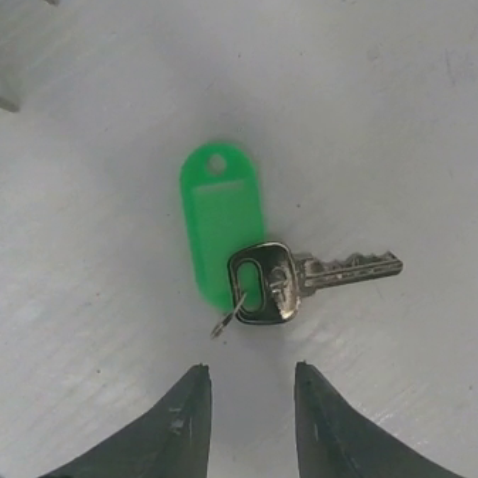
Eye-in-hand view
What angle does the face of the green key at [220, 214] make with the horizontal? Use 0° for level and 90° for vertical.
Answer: 2°
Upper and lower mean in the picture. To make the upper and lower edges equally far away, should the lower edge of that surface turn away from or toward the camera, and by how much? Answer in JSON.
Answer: {"turn": "toward", "degrees": 1}
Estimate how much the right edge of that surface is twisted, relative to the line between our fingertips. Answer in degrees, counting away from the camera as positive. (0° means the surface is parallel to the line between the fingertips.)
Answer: 6
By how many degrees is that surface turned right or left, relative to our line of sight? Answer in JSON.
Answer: {"direction": "right", "degrees": 2}
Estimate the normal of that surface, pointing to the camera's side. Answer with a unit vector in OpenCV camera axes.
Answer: (0.07, 0.06, -1.00)
